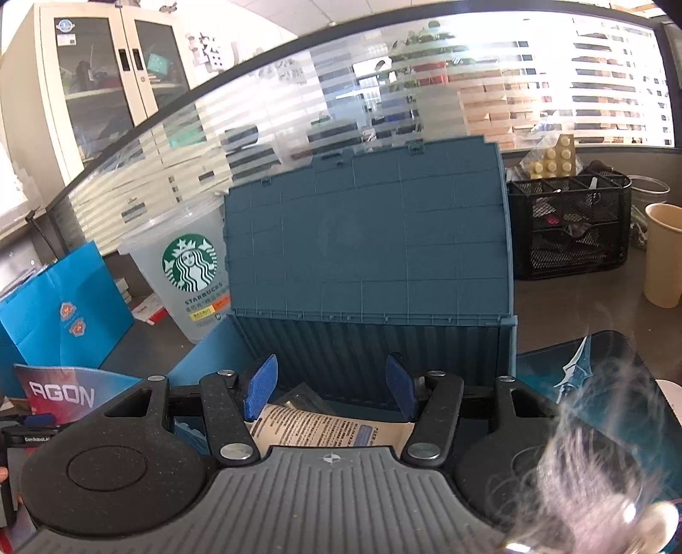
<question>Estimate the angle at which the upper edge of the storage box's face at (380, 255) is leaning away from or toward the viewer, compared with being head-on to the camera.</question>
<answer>0°</answer>
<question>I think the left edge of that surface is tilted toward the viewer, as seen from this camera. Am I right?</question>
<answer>nope</answer>
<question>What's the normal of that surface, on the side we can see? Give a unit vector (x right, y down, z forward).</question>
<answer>(-0.47, 0.06, -0.88)</answer>
